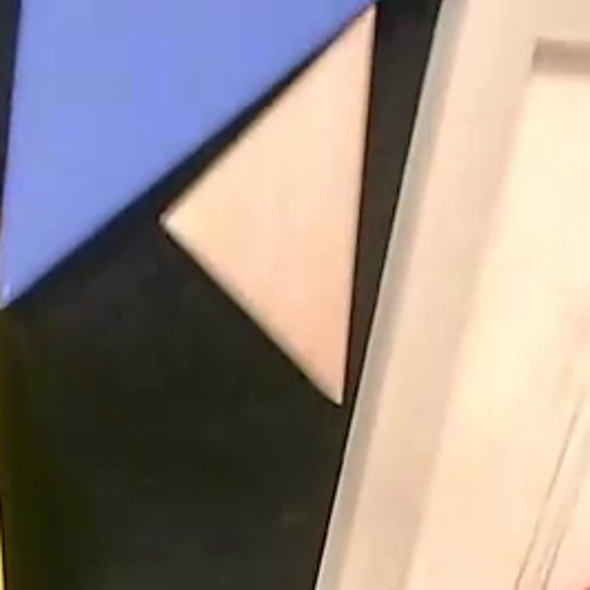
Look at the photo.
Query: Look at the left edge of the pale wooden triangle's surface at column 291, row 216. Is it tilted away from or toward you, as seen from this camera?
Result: Toward.
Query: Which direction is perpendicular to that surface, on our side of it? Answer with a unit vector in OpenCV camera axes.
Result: [0.29, 0.16, -0.94]
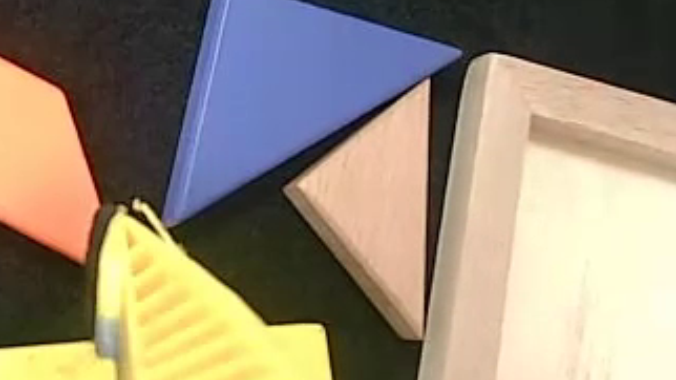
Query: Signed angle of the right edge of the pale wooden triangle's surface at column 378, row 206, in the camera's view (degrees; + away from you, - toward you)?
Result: 30
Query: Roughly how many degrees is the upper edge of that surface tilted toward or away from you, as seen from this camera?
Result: Away by 6°.
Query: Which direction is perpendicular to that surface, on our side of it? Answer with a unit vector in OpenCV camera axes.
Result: [0.46, -0.10, -0.88]
